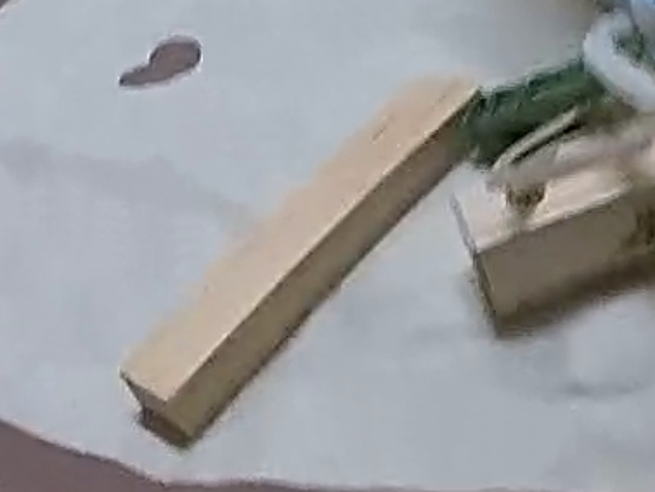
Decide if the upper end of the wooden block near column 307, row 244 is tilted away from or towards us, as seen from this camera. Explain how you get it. Ends: upper column 474, row 81; lower column 150, row 417
Axis, lower to upper (right, down, forward): (0.63, -0.65, 0.43)
Result: Away
